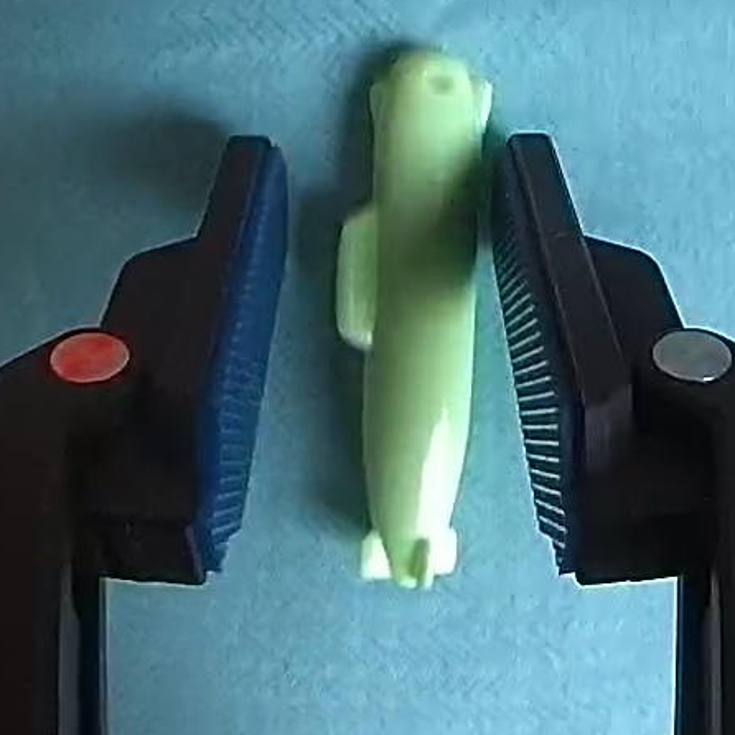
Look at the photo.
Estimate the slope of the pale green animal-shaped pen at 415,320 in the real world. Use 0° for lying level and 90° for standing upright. 1°
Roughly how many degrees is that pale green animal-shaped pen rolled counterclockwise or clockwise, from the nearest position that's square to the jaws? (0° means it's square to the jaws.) 3° CW
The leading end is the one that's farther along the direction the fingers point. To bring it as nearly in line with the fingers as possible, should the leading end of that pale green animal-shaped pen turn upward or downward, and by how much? turn it 56° down
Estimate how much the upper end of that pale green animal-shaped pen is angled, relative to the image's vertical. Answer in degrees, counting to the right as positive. 3
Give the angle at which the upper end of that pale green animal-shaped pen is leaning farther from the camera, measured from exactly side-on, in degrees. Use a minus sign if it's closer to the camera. -5
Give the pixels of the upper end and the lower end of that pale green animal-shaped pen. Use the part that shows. 428,51 and 400,586
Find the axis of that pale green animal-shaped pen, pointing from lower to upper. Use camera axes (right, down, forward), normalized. (0.05, -0.99, -0.13)
